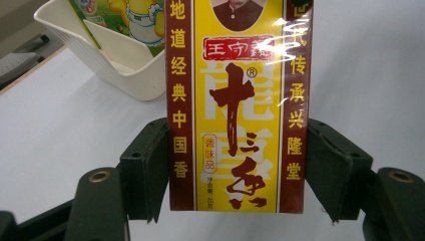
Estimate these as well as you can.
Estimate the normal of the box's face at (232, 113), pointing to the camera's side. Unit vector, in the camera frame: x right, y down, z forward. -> (-0.08, 0.12, -0.99)
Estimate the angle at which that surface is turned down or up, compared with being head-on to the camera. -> 5° down
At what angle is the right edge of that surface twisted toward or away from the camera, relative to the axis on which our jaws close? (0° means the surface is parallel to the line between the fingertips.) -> 4° toward
